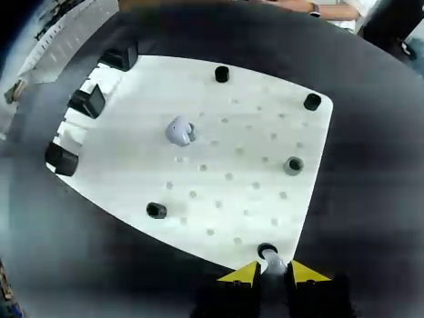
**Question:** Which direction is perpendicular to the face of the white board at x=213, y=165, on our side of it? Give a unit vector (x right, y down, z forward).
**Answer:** x=-0.15, y=-0.33, z=-0.93

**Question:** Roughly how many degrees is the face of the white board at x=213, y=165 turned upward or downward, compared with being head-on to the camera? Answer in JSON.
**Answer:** {"direction": "up", "degrees": 17}

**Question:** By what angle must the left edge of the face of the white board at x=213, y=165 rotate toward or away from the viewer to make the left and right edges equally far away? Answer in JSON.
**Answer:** {"turn": "toward", "degrees": 9}

